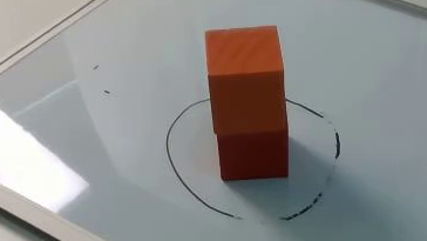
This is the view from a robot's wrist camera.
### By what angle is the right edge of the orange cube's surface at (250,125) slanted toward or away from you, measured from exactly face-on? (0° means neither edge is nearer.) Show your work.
Normal (right, down, forward): (0.01, 0.67, -0.74)
Result: away from me by 4 degrees

